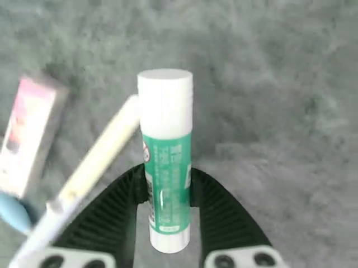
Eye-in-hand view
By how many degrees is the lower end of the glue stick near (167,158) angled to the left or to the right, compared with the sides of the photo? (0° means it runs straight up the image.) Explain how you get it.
Ends: lower (171,253); upper (163,69)
Result: 2° right
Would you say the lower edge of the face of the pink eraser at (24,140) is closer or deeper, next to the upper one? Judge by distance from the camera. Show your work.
Normal (right, down, forward): x=-0.02, y=0.33, z=-0.94
Result: Deeper
